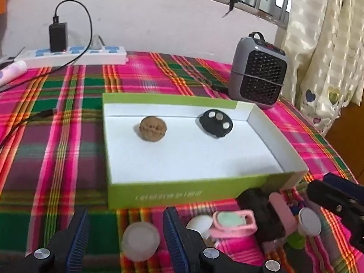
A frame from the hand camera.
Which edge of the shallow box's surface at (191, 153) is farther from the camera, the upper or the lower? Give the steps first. Normal (right, down, forward): (0.25, -0.77, -0.59)
Result: The upper edge
